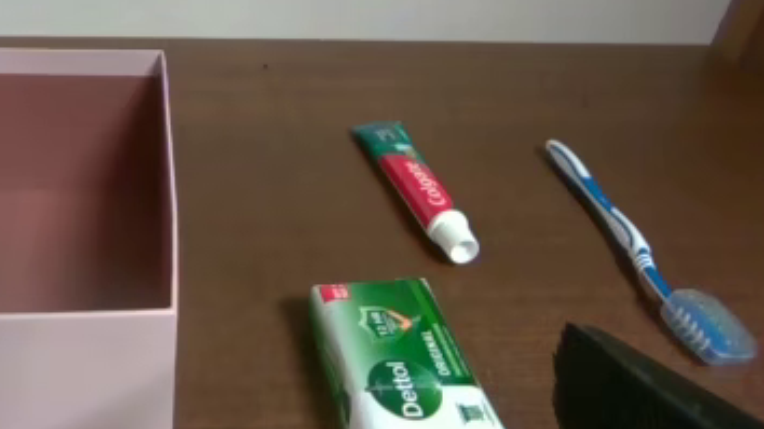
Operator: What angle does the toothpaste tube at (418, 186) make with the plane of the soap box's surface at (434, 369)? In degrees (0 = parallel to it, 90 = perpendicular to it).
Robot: 3°
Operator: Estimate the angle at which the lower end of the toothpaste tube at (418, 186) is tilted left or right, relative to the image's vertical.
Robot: right by 35°
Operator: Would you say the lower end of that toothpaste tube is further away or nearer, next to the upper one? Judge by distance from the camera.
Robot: nearer
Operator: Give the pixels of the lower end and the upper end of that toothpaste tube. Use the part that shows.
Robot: (469, 260) and (369, 117)
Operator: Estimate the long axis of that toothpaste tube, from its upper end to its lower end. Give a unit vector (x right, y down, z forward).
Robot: [0.31, 0.57, -0.76]
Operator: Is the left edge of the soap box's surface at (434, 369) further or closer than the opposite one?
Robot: closer
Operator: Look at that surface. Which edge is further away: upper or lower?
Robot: upper
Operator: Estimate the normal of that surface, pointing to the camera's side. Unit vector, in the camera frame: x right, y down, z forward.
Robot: [0.17, -0.79, -0.59]
